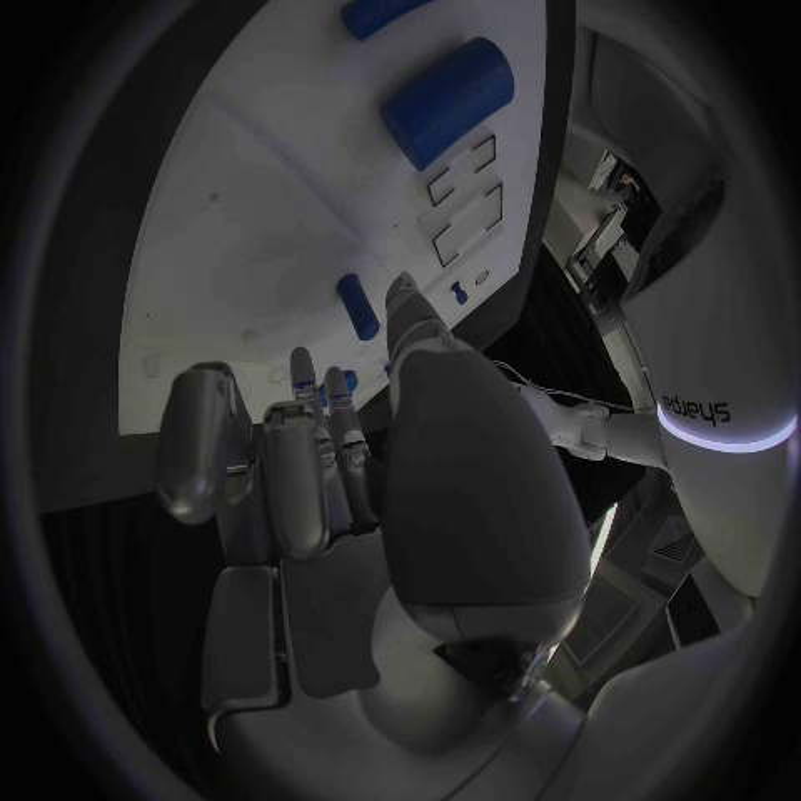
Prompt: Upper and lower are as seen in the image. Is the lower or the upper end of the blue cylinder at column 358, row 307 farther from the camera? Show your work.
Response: Ends: upper column 344, row 277; lower column 373, row 336
Axis, lower to upper (right, down, forward): [-0.51, -0.85, 0.11]
Result: Upper

